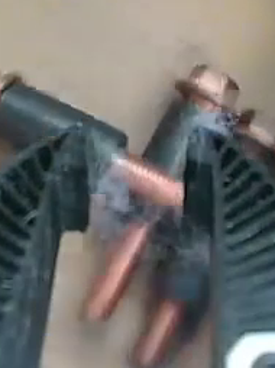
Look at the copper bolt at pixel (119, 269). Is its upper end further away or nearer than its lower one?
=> nearer
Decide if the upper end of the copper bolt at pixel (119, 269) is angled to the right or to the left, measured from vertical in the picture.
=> right
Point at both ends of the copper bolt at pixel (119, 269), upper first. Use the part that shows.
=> (144, 219) and (92, 322)
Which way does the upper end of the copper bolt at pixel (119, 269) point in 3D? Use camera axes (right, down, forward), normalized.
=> x=0.46, y=-0.87, z=-0.15
